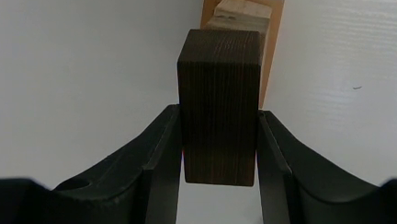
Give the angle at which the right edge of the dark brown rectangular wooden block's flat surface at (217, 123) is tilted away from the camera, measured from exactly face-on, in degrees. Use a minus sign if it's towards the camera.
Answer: -9
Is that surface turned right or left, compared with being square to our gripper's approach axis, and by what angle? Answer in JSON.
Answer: {"direction": "left", "degrees": 8}
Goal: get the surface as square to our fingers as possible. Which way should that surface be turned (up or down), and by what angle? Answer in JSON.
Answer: {"turn": "down", "degrees": 23}
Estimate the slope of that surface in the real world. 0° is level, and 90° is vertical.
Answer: 7°
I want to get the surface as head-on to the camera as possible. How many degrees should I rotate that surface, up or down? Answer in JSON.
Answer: {"turn": "up", "degrees": 36}
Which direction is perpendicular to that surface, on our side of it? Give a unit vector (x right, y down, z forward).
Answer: x=-0.18, y=0.56, z=-0.81
